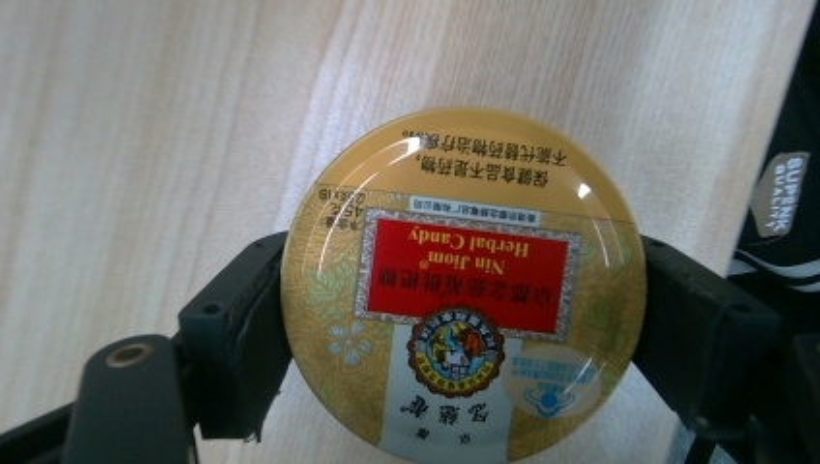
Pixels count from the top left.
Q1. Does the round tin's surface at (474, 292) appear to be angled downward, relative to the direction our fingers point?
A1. no

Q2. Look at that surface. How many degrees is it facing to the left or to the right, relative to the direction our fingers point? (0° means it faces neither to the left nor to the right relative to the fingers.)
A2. 0 deg

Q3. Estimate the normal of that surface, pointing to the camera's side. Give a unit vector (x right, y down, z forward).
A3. x=-0.01, y=0.05, z=-1.00

